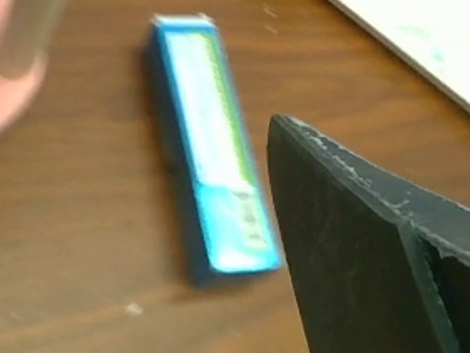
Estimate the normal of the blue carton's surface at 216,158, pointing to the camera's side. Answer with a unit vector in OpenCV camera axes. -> [0.43, -0.39, -0.82]
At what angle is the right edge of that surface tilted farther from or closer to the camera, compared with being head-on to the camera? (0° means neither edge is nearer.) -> 26° farther
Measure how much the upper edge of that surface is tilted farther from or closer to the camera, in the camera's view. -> 27° farther
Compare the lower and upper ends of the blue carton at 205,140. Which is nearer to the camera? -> lower
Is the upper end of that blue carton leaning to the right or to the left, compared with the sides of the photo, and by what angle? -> 13° left
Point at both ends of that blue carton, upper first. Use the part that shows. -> 175,12 and 237,279
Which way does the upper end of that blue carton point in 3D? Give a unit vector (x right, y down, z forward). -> [-0.22, -0.92, 0.34]
